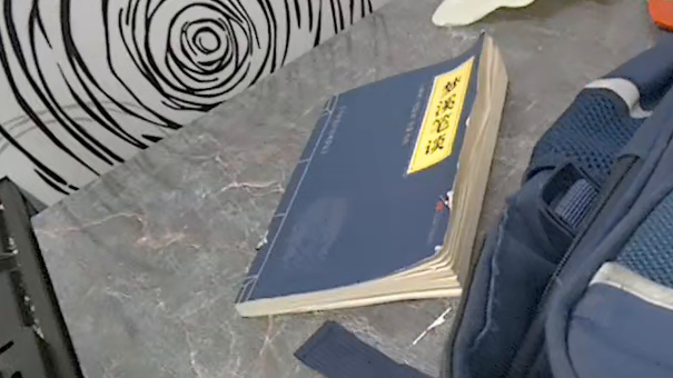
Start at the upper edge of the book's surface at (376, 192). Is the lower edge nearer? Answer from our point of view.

yep

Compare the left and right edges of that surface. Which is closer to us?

right

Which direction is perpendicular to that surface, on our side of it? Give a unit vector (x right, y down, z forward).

(-0.50, -0.73, -0.46)

